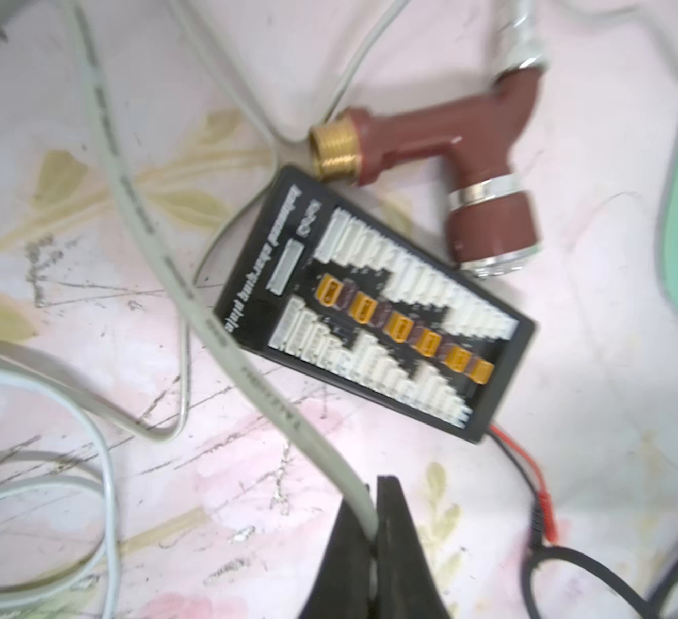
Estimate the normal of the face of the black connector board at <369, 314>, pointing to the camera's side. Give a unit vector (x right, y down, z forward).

x=0.23, y=0.22, z=-0.95

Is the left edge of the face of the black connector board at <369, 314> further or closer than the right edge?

Closer

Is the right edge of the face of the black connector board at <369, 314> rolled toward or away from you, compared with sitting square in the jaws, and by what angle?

Away by 19 deg

